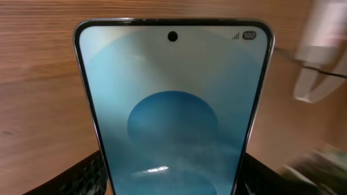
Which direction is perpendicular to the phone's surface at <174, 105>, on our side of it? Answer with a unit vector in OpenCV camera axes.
(0.00, 0.44, -0.90)
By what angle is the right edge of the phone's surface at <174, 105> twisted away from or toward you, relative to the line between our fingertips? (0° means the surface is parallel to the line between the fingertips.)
away by 1 deg
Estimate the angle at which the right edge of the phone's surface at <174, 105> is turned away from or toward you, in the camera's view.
away by 1 deg
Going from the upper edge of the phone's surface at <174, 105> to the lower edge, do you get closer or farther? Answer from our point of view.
farther
